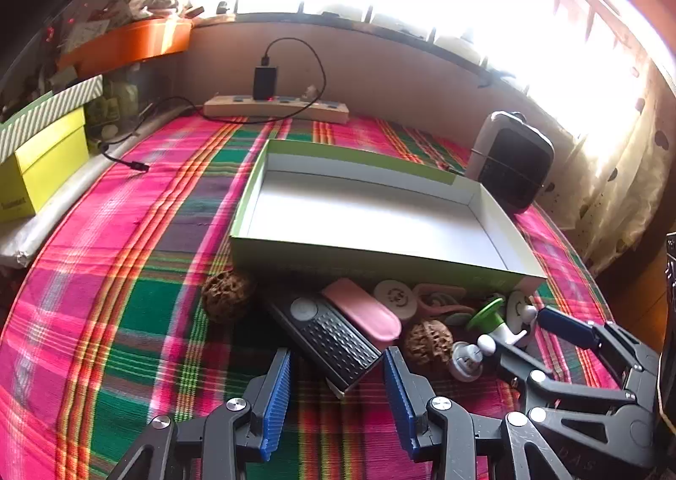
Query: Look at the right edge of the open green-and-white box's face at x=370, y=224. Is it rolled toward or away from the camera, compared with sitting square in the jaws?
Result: Away from the camera
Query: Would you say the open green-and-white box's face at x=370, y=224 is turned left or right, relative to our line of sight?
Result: Right
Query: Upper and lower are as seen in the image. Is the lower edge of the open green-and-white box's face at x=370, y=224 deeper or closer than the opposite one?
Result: Closer
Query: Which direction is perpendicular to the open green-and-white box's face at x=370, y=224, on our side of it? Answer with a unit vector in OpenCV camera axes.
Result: x=0.21, y=-0.72, z=-0.66
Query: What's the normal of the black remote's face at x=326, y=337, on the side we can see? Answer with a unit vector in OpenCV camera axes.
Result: x=0.12, y=-0.75, z=-0.66
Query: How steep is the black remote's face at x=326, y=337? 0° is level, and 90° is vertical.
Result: 5 deg
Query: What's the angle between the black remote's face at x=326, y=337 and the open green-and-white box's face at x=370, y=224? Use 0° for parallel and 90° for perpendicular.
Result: 5 deg
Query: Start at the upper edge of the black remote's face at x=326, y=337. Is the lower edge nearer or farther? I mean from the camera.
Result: Nearer
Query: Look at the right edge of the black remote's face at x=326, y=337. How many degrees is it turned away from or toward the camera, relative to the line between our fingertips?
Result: Away from the camera by 6 deg
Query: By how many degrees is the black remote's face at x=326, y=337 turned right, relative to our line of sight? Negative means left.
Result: 5
